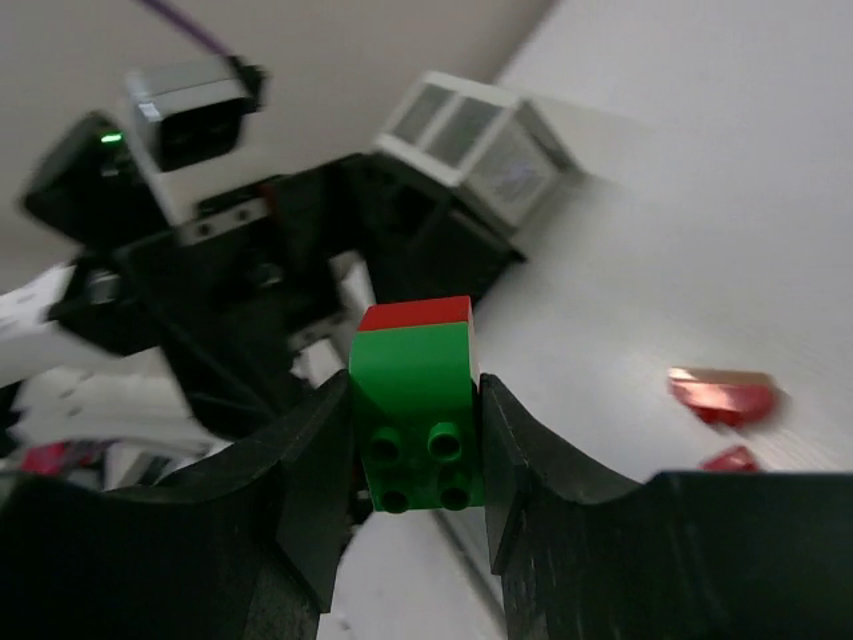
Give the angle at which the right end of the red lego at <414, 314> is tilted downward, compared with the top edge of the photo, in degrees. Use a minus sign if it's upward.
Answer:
-5
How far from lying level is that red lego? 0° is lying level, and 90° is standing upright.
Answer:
36°.
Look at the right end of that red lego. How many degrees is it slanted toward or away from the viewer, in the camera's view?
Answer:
3° toward.
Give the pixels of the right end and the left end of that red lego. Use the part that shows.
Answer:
<470, 308> and <356, 319>
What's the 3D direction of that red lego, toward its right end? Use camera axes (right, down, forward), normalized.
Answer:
(1.00, -0.09, -0.03)
